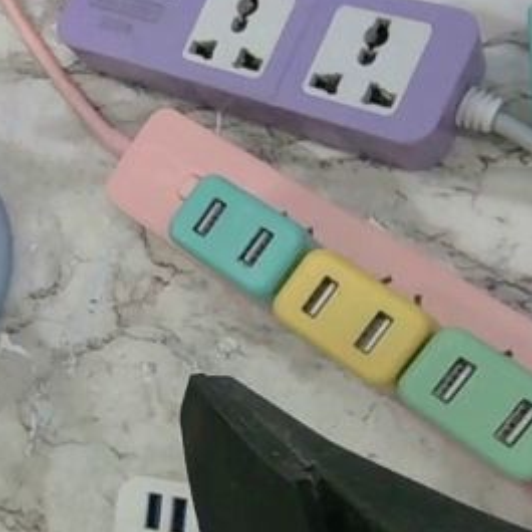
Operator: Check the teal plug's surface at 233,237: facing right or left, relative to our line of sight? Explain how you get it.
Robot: Normal (right, down, forward): [-0.27, -0.19, -0.94]
Result: left
